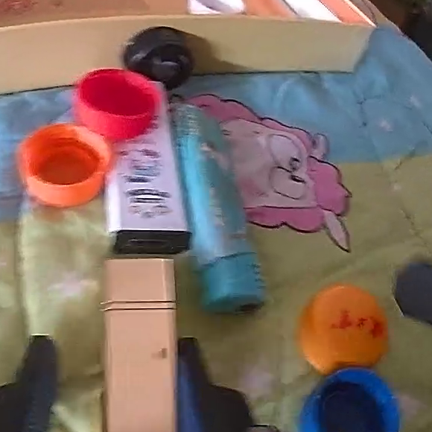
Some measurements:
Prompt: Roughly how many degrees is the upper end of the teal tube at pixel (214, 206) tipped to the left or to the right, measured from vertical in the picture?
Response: 11 degrees left

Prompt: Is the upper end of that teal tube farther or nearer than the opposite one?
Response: farther

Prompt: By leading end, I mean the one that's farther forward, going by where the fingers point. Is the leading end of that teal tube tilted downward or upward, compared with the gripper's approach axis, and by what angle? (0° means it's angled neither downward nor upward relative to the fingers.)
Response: 42 degrees up

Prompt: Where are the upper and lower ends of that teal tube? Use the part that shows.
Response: (192, 99) and (232, 314)

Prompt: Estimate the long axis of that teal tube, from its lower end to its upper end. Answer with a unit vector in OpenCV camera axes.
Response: (-0.15, -0.83, 0.54)

